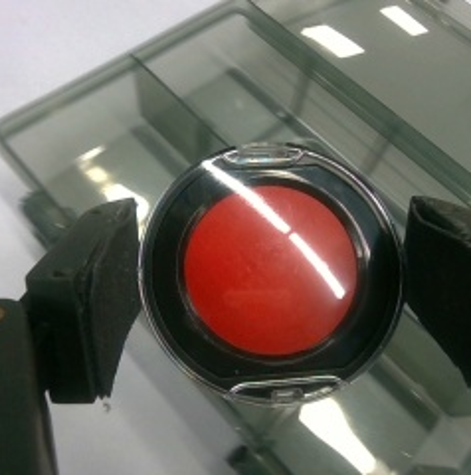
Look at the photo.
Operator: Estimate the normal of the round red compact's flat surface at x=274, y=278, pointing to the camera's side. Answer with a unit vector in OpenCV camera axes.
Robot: x=-0.01, y=-0.17, z=-0.98
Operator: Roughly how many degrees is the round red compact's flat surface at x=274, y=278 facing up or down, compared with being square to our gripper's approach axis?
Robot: 28 deg up.
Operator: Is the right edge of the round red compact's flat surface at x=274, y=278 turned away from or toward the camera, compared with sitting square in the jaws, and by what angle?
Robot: 0 deg.
